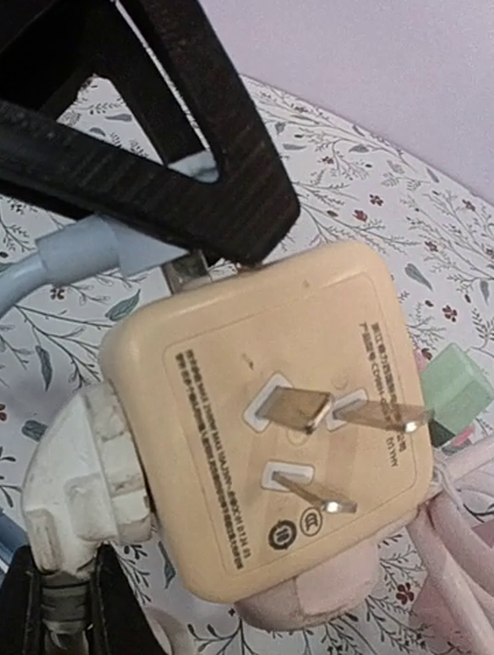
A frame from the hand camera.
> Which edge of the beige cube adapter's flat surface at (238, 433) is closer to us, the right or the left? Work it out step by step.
Normal (right, down, forward): (0.32, -0.06, -0.95)
Result: left
